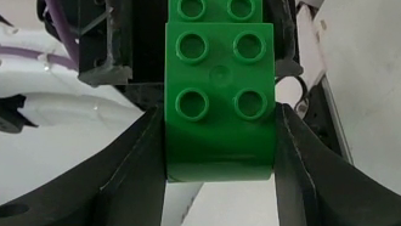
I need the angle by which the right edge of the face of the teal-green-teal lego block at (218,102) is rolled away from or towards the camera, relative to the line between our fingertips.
away by 2°
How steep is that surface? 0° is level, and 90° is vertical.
75°
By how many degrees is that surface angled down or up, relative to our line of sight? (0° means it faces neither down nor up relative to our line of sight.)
up by 8°
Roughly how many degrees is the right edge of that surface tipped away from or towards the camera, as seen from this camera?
towards by 1°
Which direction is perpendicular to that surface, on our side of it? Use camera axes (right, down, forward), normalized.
[-0.05, -0.12, -0.99]
